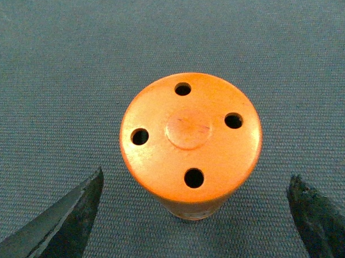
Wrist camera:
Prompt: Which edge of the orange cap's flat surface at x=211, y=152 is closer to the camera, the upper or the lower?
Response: the lower edge

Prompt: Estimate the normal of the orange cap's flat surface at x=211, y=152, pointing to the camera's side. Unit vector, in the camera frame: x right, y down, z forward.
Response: x=-0.06, y=-0.39, z=-0.92

